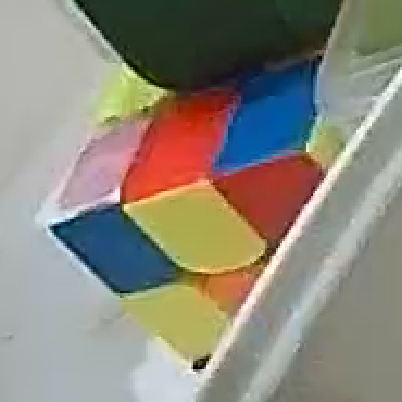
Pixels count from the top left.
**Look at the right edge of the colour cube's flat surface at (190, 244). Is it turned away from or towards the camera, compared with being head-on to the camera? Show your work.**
Normal (right, down, forward): (-0.37, 0.71, -0.60)
Result: Towards the camera

